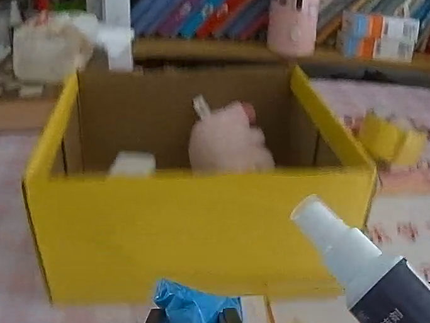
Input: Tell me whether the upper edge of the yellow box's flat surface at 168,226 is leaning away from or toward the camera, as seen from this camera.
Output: Toward
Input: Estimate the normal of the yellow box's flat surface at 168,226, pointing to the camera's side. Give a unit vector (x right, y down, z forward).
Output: [0.11, 0.51, -0.86]
